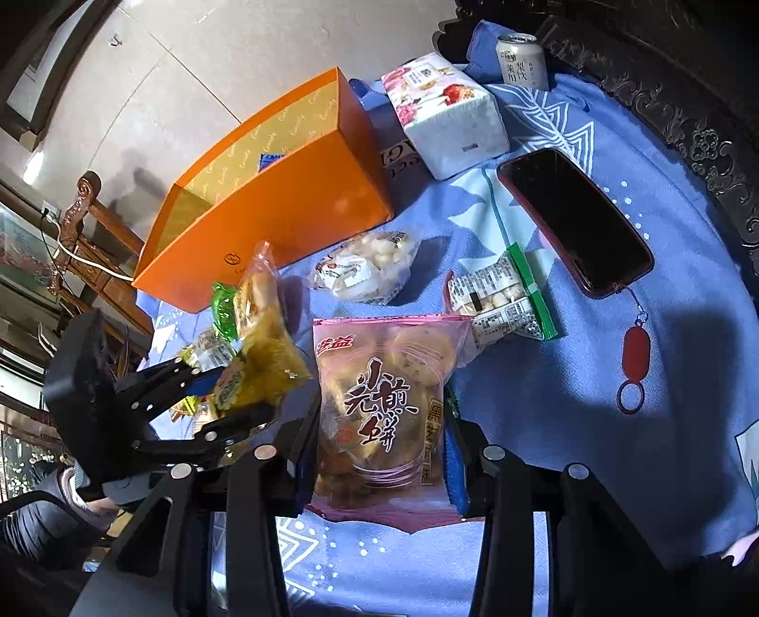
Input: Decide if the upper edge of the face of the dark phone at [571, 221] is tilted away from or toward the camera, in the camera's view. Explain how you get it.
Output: Normal (right, down, forward): [-0.42, -0.37, -0.83]
Result: away
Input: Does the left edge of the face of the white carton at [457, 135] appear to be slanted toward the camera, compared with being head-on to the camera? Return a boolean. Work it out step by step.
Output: Normal (right, down, forward): [0.14, 0.87, -0.48]
Result: true
